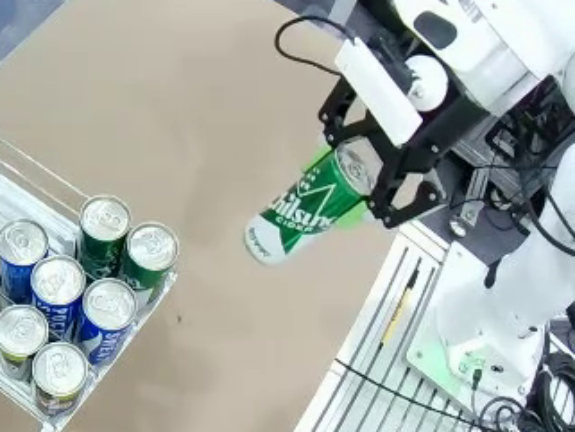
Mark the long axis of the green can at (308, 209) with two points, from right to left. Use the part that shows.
(364, 162) and (251, 254)

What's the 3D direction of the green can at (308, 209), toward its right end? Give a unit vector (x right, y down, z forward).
x=0.67, y=-0.54, z=-0.51

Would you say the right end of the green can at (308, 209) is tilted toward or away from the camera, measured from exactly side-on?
Toward.

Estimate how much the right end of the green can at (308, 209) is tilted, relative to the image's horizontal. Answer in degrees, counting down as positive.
-39

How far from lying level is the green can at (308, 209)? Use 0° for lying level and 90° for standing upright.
64°.

